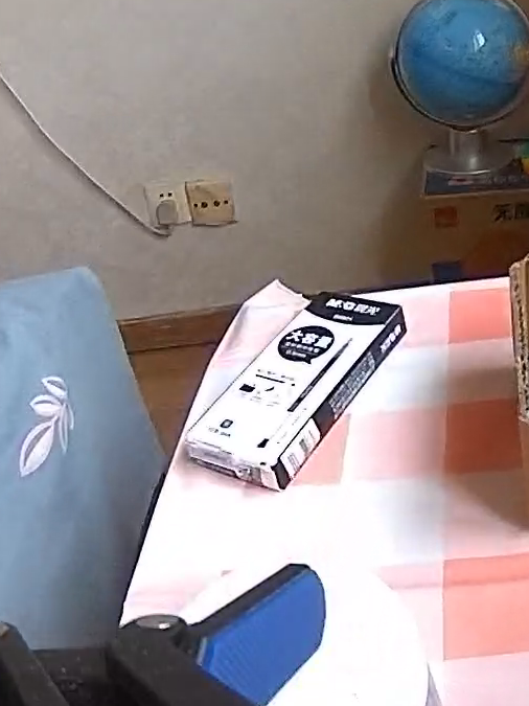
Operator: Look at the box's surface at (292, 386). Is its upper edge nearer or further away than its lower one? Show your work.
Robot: Normal (right, down, forward): x=-0.24, y=-0.79, z=-0.56
Result: Further away.
